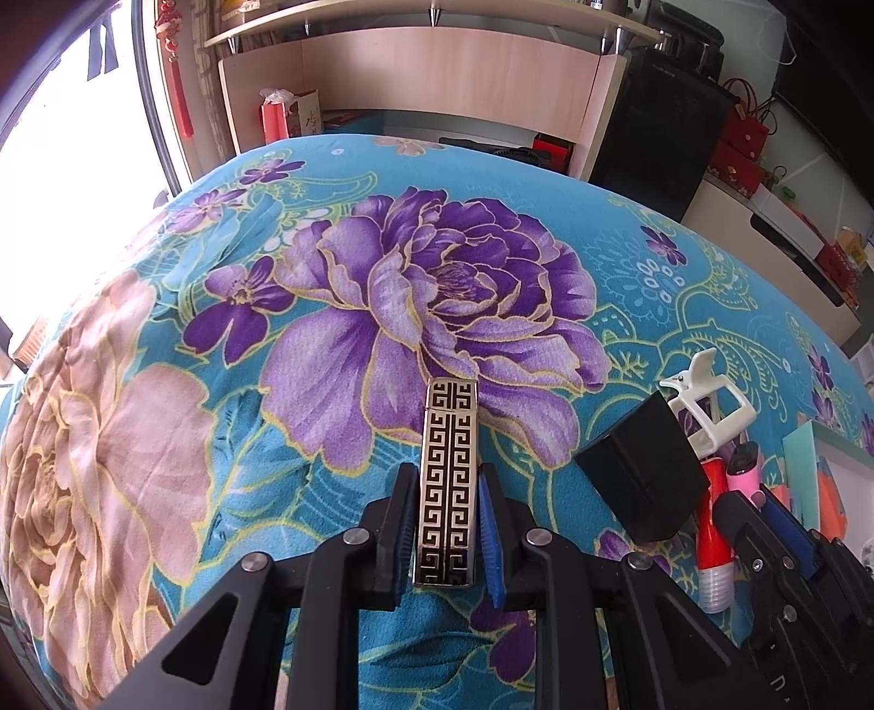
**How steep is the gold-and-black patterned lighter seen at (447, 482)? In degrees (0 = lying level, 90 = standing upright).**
2 degrees.

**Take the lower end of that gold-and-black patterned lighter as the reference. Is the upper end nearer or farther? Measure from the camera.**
Farther.

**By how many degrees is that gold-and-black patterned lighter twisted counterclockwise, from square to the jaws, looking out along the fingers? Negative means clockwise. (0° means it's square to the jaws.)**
-3

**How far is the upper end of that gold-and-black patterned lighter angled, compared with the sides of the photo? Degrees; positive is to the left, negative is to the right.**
-2

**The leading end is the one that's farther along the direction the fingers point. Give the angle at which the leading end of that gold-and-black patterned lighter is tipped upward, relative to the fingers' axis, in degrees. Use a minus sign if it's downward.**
47

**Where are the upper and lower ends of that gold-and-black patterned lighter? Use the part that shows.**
(450, 377) and (443, 587)

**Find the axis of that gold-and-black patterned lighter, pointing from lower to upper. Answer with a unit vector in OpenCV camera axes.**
[0.04, -0.84, 0.55]

